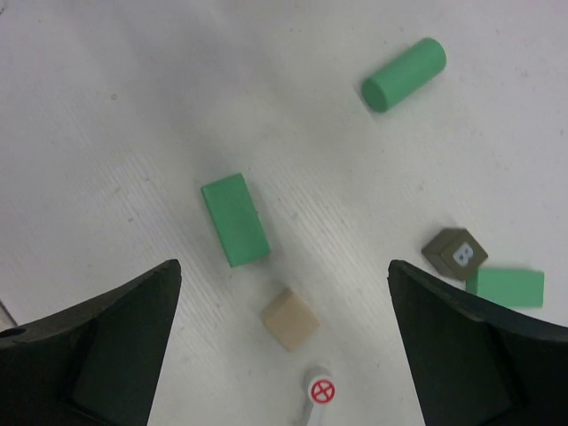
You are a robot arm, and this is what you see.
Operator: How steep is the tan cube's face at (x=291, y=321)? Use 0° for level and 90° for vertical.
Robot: 5°.
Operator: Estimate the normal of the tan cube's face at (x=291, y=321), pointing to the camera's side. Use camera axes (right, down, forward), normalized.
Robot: [0.17, -0.06, -0.98]
